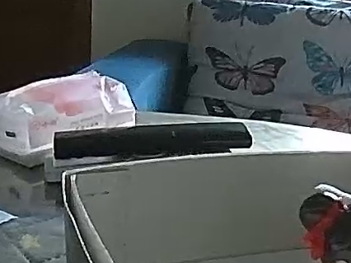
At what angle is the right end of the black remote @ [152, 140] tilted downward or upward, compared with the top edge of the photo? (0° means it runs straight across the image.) up by 3 degrees
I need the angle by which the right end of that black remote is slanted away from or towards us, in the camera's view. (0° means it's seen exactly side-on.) away by 7 degrees
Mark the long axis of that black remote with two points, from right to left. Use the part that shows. [252, 138] and [53, 147]
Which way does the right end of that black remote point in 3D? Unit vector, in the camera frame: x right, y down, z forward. [0.99, -0.03, 0.15]
